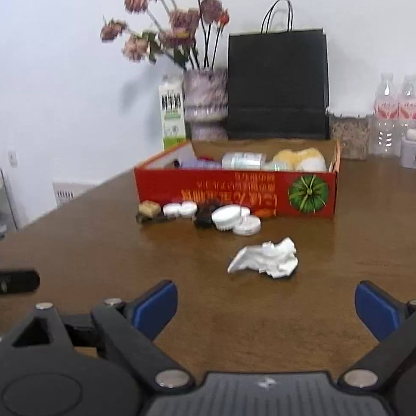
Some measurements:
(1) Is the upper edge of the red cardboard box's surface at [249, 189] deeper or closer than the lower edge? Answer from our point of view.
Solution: closer
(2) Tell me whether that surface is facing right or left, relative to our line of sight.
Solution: left
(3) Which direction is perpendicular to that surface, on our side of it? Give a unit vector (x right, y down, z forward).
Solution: [-0.36, 0.42, -0.83]
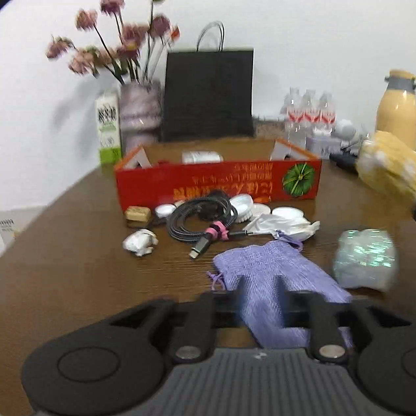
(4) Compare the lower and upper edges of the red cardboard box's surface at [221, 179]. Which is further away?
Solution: the lower edge
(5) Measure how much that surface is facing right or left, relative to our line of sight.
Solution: right by 8°
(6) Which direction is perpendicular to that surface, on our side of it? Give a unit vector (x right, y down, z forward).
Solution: [0.09, 0.44, -0.89]
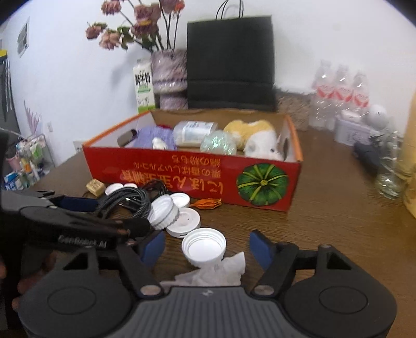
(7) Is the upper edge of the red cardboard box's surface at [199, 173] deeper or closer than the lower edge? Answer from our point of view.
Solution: closer
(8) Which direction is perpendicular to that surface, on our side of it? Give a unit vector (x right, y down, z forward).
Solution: [-0.29, 0.52, -0.80]
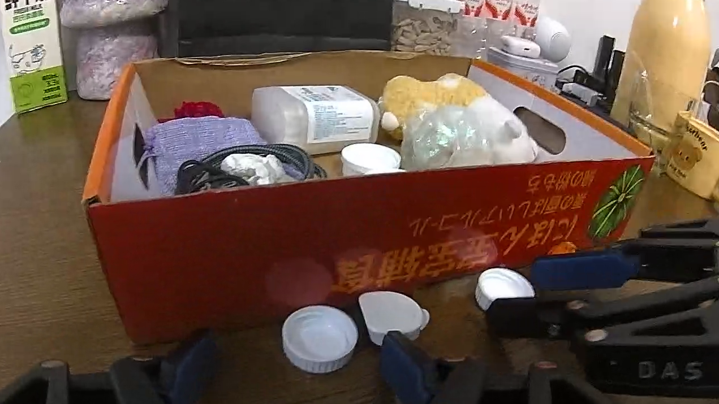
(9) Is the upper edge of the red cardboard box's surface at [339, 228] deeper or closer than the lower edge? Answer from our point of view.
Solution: closer
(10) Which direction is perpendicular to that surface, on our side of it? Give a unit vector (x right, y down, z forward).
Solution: [0.39, 0.55, -0.74]
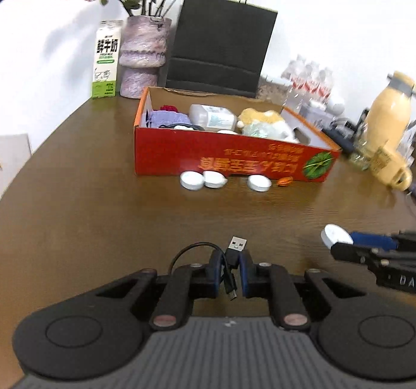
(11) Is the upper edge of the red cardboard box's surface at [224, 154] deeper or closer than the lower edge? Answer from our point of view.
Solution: closer
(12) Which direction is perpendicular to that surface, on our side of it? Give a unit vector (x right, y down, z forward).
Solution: [0.18, 0.68, -0.71]
